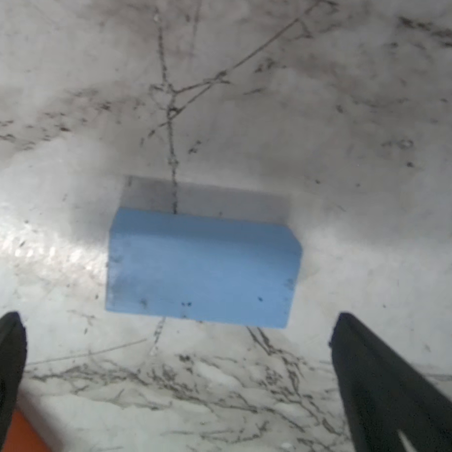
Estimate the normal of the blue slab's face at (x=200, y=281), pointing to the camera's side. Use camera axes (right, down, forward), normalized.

(0.13, 0.47, -0.87)

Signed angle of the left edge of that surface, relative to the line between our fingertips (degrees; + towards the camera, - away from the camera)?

0

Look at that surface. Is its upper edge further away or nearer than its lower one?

Nearer.

